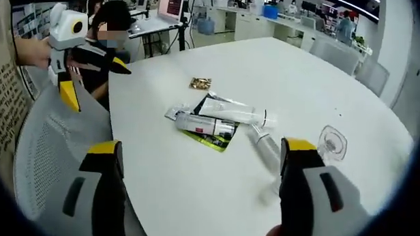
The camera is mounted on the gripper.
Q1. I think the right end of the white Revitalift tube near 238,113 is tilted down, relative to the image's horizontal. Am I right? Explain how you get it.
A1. Ends: right 275,120; left 201,104
Result: yes

